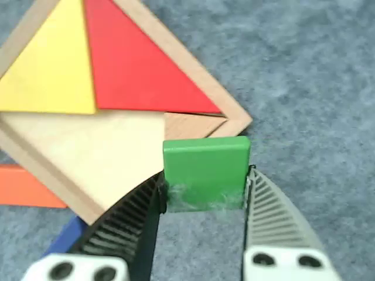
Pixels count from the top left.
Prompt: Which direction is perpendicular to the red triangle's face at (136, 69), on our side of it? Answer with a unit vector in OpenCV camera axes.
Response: (-0.06, 0.24, -0.97)

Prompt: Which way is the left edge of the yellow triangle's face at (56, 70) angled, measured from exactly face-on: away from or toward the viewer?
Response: Away from the viewer.

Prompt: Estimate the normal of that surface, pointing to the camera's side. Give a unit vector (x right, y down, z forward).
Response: (-0.08, 0.25, -0.97)

